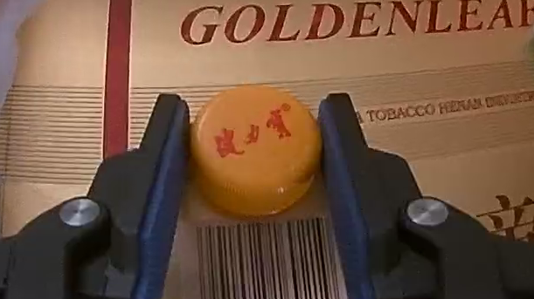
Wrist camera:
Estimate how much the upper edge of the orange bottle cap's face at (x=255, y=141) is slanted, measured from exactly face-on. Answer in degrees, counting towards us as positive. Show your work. Normal (right, down, forward): [0.02, -0.30, -0.95]
Result: -18
